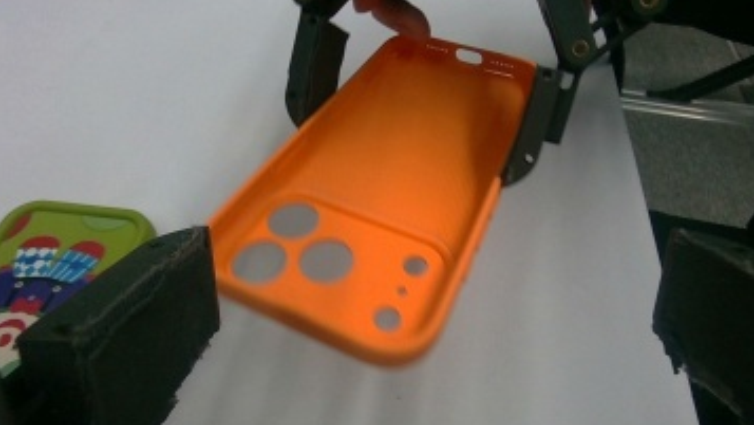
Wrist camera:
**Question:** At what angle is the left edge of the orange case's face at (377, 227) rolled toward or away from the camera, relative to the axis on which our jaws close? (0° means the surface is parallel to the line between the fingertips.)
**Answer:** 4° toward.

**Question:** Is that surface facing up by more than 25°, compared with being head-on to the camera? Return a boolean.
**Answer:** True

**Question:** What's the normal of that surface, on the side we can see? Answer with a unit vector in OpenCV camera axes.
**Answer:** x=0.04, y=-0.66, z=-0.75

